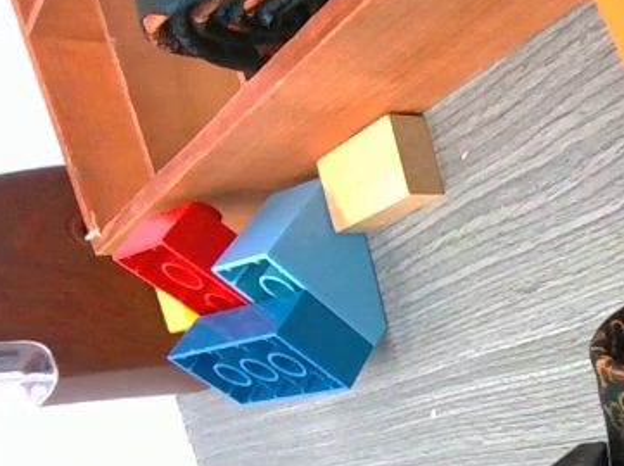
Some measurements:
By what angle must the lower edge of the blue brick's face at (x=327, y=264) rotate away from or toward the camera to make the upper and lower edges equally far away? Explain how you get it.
Normal (right, down, forward): (0.55, -0.21, -0.81)
Result: Turn it 13 degrees away from the camera.

